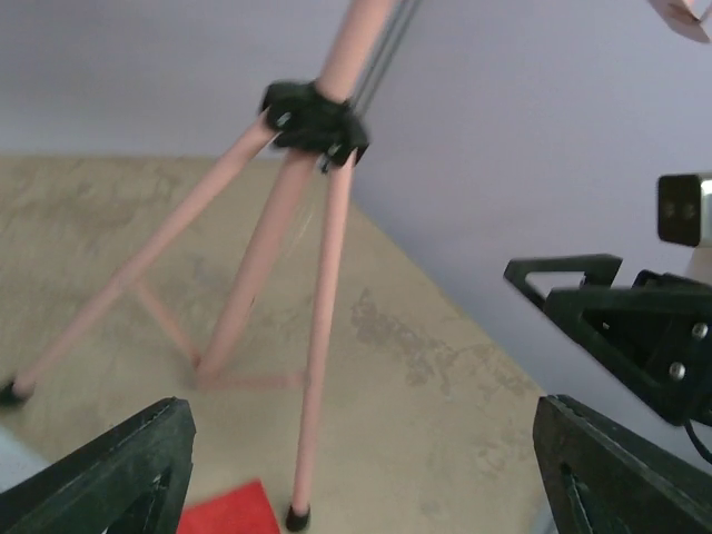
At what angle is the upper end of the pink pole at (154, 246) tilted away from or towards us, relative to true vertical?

2 degrees away

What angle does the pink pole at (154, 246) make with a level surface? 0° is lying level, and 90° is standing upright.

67 degrees

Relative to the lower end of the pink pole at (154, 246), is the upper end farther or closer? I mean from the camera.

closer

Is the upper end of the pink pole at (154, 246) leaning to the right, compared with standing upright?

yes

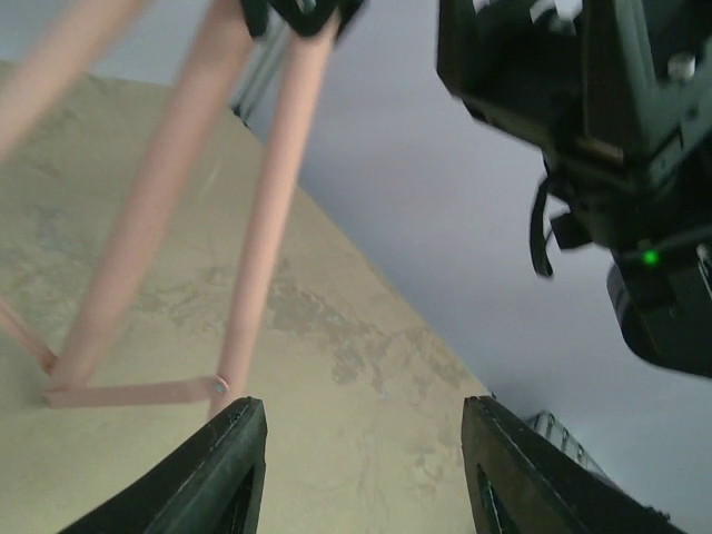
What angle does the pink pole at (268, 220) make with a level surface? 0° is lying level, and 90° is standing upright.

70 degrees

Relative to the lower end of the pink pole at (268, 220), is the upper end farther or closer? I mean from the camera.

closer

